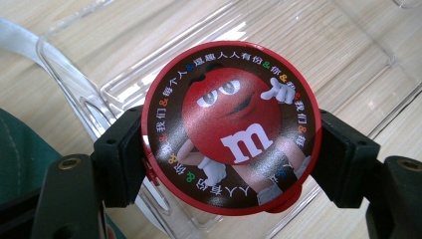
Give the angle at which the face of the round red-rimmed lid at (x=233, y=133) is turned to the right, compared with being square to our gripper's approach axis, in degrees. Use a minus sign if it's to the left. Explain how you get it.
Normal (right, down, forward): x=0.01, y=-0.25, z=-0.97
Fingers: x=0.00, y=-0.30, z=0.95
Result: 1
